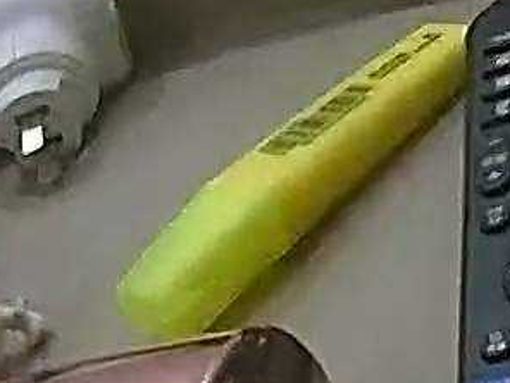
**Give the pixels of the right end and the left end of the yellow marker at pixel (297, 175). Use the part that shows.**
(470, 36) and (135, 327)

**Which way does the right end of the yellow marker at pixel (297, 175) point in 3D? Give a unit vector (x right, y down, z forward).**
x=0.69, y=-0.58, z=0.43

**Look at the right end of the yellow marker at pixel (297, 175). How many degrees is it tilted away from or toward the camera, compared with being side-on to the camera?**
29° away from the camera

